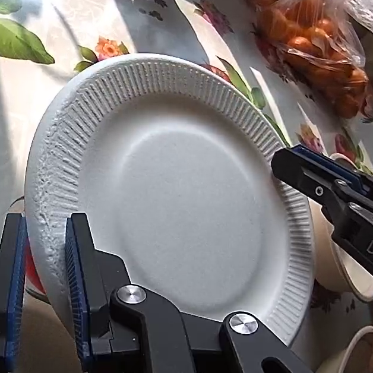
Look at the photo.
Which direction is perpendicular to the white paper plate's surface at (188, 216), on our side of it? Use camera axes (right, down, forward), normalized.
x=0.60, y=-0.35, z=-0.72

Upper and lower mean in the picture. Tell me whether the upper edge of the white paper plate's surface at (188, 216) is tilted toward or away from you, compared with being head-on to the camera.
Away from me

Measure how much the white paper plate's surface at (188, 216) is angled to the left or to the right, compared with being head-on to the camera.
39 degrees to the right

